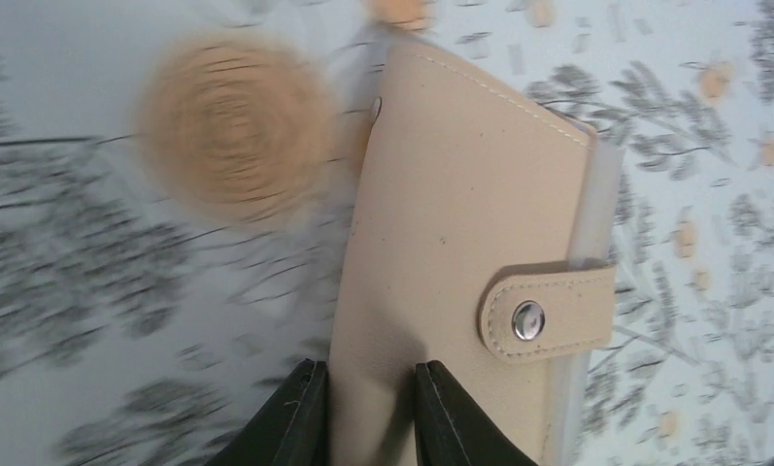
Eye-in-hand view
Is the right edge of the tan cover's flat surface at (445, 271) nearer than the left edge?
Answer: no
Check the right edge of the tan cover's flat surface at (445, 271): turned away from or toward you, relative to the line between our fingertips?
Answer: away
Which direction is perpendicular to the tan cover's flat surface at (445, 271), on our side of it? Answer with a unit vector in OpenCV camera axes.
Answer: [0.33, -0.01, -0.94]
